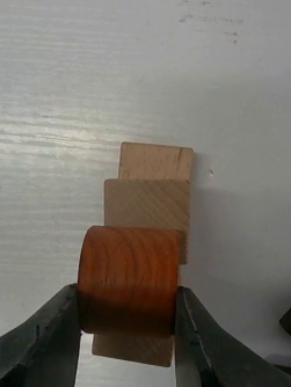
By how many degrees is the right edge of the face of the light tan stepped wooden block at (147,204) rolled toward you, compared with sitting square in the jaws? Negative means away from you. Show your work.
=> Normal (right, down, forward): x=-0.08, y=-0.13, z=-0.99
Line between the fingertips: x=1.00, y=0.00, z=-0.01
Result: 4
